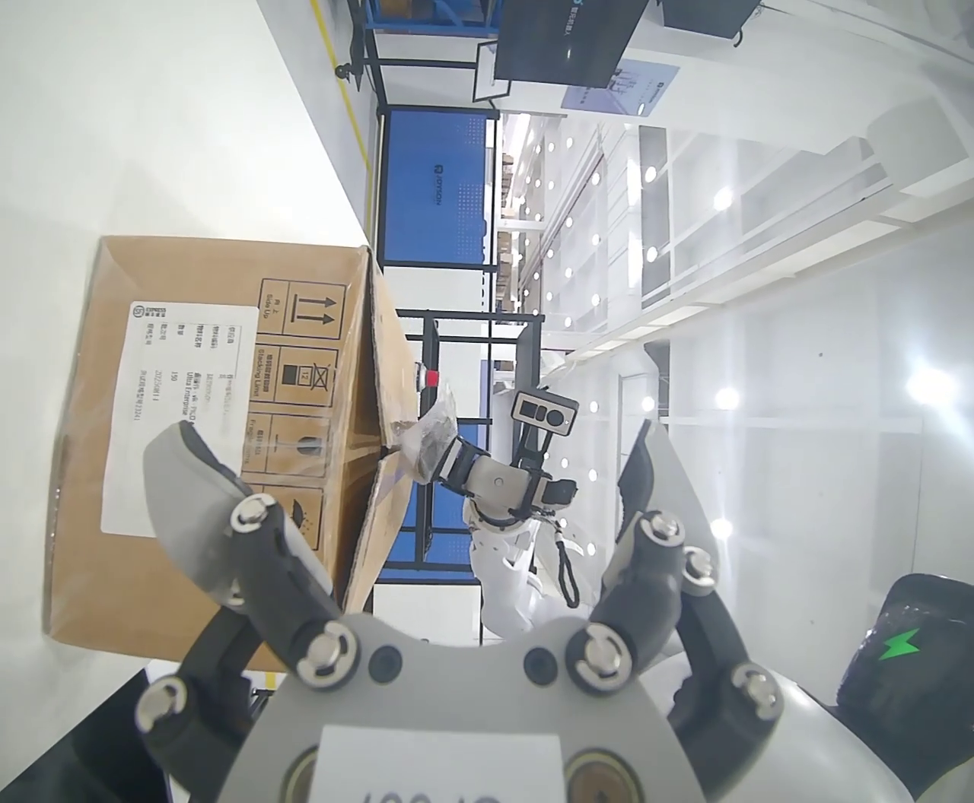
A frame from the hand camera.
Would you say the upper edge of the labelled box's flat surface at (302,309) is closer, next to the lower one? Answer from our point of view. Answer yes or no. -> No
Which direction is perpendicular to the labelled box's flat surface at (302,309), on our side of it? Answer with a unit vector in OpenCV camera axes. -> (0.11, -0.08, -0.99)
